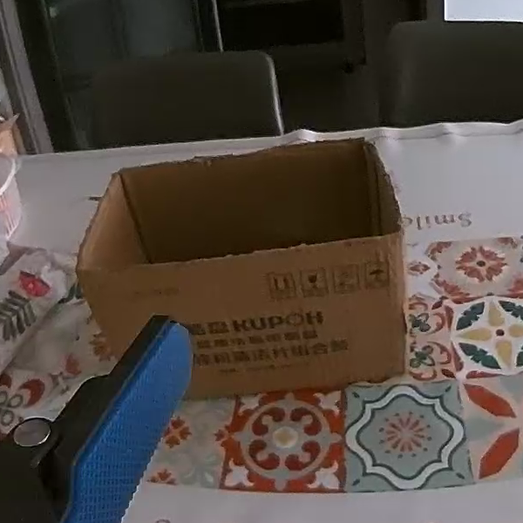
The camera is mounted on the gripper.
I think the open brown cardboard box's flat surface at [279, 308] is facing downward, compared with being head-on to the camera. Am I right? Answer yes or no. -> Yes.
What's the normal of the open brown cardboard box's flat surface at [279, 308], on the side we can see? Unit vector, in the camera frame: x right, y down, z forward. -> (-0.02, 0.64, -0.77)
